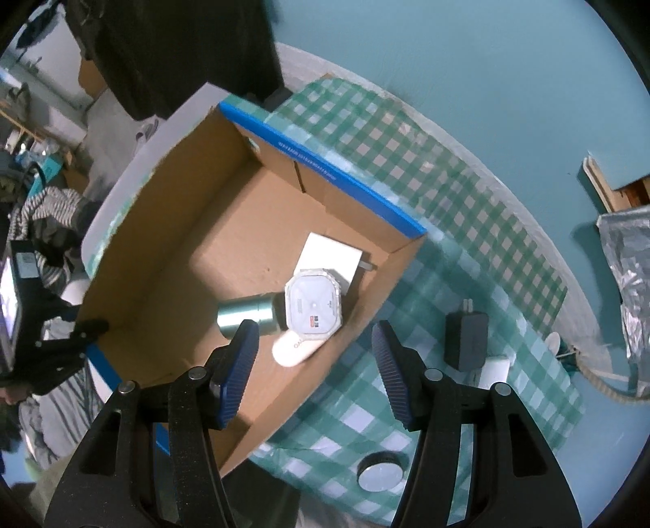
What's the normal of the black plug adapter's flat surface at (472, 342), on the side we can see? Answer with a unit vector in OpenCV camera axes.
(-0.01, -0.12, -0.99)
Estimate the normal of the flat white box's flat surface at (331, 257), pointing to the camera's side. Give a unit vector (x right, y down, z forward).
(-0.01, -0.14, -0.99)
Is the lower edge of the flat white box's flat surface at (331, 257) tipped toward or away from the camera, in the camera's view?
toward the camera
